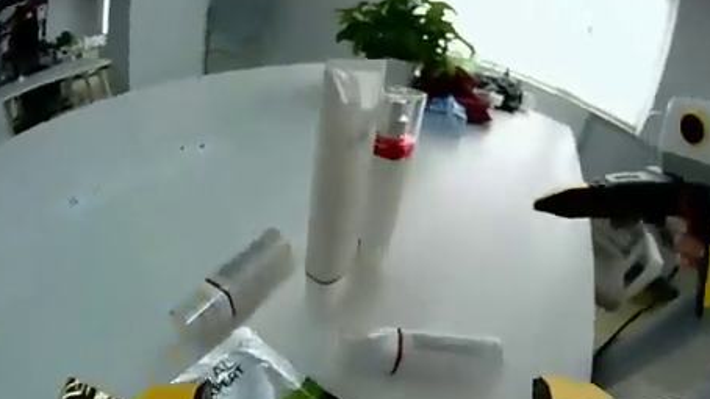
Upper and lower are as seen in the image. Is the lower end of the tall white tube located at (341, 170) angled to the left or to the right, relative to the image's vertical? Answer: Left
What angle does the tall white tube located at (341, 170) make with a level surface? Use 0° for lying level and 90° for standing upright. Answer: 89°
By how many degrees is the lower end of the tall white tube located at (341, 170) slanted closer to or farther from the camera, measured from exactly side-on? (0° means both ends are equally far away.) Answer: 28° farther
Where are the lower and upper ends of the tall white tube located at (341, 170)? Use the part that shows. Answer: (327, 284) and (359, 57)
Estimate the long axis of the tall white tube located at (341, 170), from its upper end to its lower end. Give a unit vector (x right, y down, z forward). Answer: (-0.14, 0.86, 0.48)
